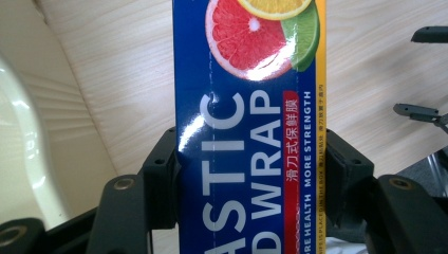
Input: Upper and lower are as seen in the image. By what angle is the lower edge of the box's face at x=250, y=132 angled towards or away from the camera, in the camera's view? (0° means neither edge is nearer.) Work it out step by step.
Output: Normal (right, down, forward): x=0.03, y=0.02, z=-1.00
Result: 2 degrees away
